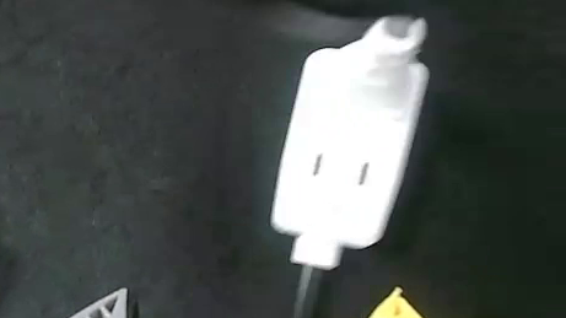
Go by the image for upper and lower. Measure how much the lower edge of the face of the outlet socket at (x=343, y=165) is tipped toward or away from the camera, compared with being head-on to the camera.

toward the camera by 3 degrees

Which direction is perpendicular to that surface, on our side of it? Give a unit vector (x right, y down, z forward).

[-0.04, -0.06, -1.00]

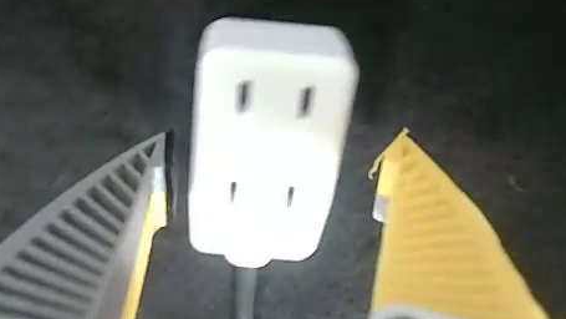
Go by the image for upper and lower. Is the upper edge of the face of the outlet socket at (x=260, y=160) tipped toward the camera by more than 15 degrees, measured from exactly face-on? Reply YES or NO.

YES

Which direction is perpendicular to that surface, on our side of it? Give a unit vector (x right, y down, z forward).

[0.01, 0.57, -0.82]

